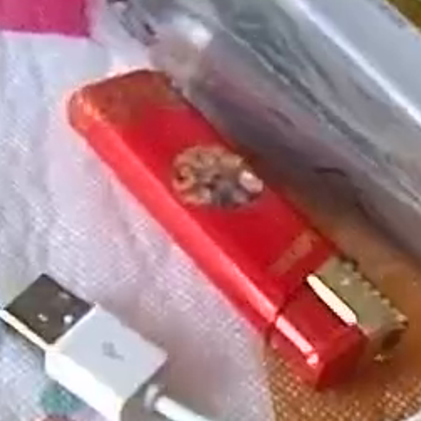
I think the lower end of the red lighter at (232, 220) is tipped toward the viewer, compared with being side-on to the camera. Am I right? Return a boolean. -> true
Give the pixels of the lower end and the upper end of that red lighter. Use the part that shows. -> (376, 363) and (91, 75)
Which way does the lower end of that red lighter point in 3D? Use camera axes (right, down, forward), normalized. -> x=0.61, y=0.61, z=-0.51
